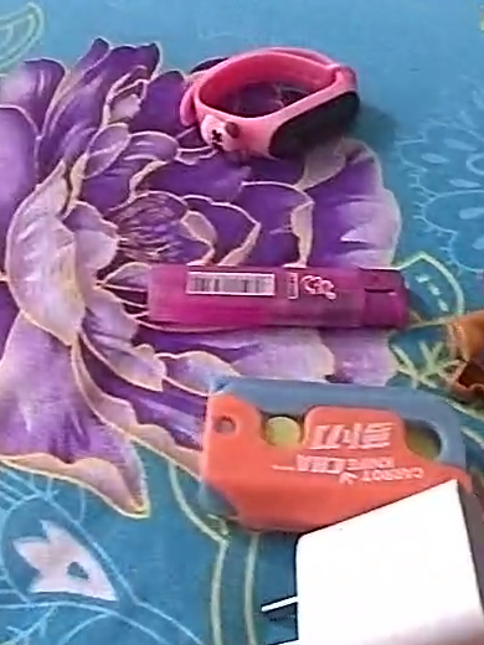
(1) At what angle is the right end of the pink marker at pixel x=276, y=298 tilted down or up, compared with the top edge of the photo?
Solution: up by 1 degree
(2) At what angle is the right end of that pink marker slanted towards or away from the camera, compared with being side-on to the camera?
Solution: away by 3 degrees
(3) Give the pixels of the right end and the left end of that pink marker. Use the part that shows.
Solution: x=408, y=296 and x=144, y=299
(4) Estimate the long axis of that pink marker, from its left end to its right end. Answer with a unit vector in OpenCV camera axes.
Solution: x=1.00, y=-0.01, z=0.01
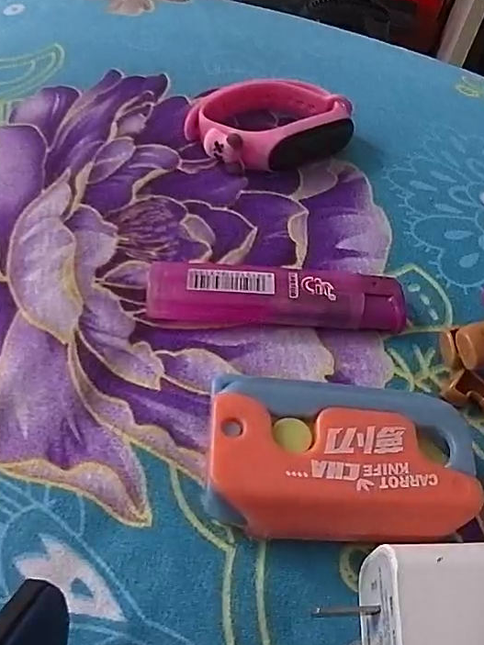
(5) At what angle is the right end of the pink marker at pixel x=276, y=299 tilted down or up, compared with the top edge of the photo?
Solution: down by 2 degrees
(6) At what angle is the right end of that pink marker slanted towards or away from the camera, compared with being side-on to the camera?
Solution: away by 7 degrees
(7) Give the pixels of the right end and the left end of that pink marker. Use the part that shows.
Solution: x=408, y=306 and x=143, y=296
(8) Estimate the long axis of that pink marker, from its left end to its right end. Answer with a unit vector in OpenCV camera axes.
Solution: x=1.00, y=0.03, z=0.06
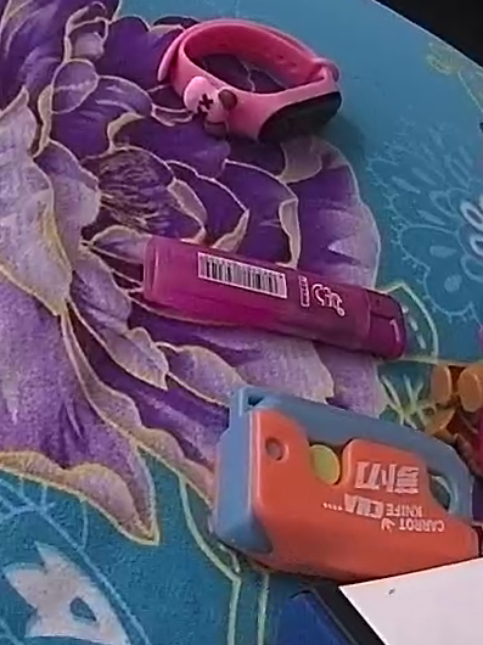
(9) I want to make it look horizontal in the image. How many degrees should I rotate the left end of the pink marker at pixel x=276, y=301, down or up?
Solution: turn it down by 14 degrees
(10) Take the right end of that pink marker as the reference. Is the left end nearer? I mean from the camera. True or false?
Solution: true
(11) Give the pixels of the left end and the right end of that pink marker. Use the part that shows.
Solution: x=141, y=270 and x=410, y=335
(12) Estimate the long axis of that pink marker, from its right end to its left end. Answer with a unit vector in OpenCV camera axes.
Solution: x=-0.91, y=-0.19, z=-0.38
